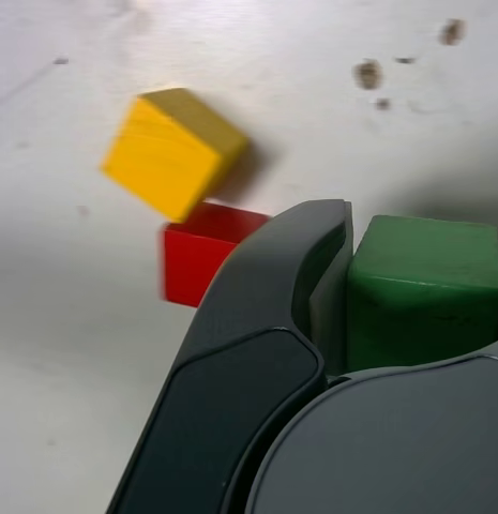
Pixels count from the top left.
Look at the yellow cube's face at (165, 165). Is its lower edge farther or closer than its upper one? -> farther
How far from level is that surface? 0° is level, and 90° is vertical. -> 3°
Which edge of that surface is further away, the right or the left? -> left
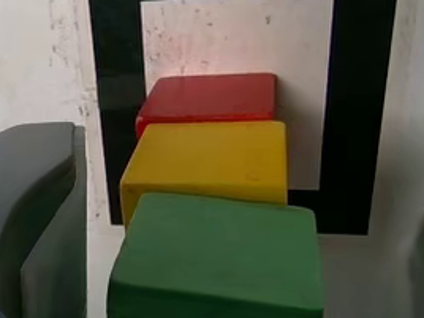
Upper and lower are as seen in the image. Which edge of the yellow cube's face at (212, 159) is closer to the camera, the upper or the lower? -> lower
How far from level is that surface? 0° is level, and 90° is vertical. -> 88°
